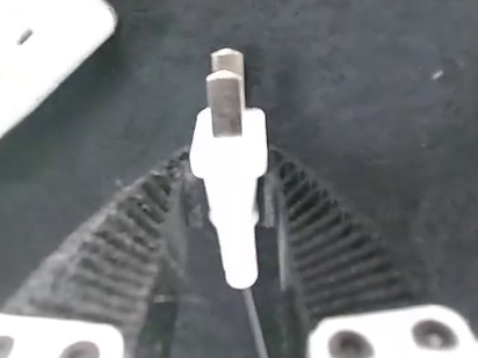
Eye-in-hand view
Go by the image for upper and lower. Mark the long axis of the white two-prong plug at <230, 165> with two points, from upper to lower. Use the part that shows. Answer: <221, 49> and <240, 289>
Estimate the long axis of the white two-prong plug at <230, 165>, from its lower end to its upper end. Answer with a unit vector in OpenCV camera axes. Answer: [-0.08, -0.92, -0.38]
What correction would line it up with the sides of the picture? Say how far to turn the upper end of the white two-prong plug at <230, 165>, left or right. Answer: Turn it 5° right
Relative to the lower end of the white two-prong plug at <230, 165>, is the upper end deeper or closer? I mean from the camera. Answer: Closer
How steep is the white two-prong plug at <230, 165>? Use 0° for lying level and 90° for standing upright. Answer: 5°
